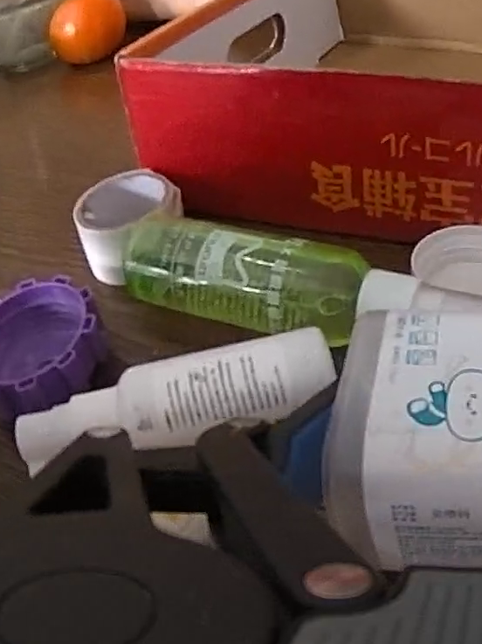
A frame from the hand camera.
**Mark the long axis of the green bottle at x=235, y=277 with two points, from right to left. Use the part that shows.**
x=363, y=303 and x=109, y=248

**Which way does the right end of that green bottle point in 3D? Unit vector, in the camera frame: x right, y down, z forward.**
[0.85, 0.19, -0.48]

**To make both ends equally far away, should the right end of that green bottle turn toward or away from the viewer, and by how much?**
Turn it away from the viewer by 31°

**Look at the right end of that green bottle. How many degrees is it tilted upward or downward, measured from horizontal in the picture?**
Down by 12°

